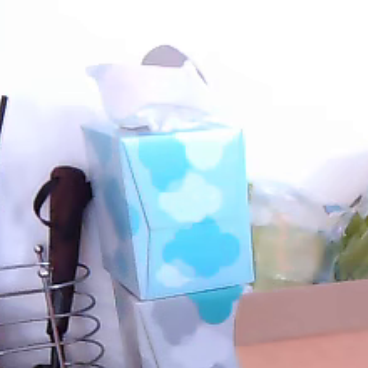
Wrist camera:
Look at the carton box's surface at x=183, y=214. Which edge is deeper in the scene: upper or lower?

the lower edge

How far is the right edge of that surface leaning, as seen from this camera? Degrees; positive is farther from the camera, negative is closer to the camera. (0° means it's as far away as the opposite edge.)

17

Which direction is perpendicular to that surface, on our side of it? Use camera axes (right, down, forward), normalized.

[0.29, 0.17, -0.94]

